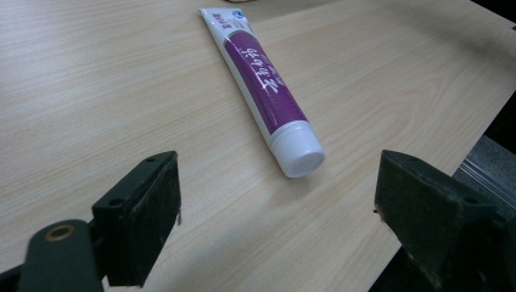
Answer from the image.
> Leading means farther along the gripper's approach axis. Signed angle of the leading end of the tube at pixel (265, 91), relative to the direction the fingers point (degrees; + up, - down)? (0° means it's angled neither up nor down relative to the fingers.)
36
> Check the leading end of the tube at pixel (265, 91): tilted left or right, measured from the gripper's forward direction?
left
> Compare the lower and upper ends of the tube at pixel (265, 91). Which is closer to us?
lower
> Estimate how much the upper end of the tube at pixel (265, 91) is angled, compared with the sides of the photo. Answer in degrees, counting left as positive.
30
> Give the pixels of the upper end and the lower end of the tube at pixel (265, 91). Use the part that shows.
(213, 0) and (310, 172)
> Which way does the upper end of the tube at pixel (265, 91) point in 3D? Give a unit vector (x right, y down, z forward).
(-0.35, -0.75, 0.56)
